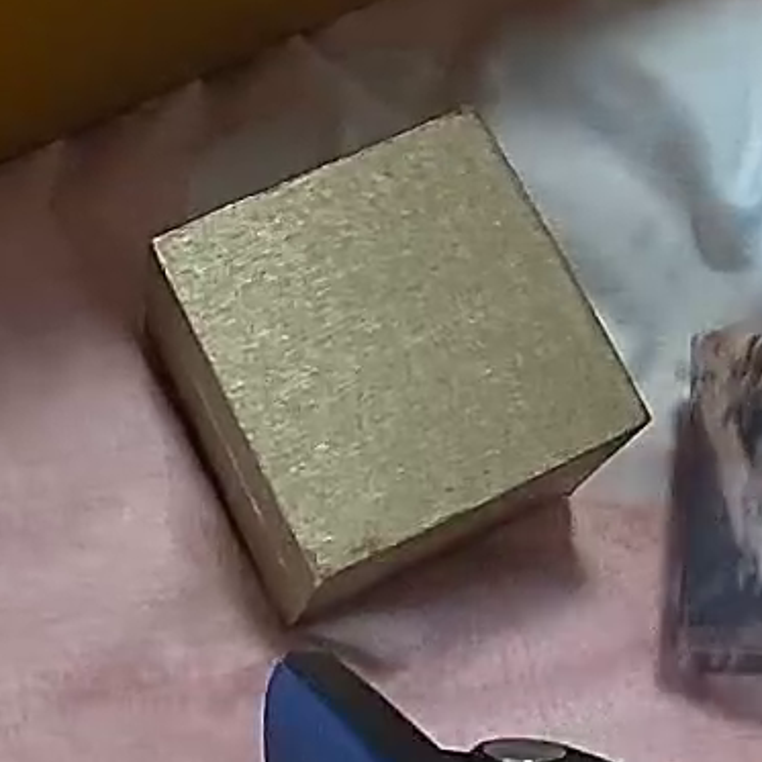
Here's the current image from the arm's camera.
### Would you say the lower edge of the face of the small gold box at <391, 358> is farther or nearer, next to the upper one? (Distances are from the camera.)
nearer

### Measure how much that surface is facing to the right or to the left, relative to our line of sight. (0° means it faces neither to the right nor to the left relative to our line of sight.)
11 deg to the right

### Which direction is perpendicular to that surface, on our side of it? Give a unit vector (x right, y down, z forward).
x=0.17, y=-0.32, z=-0.93

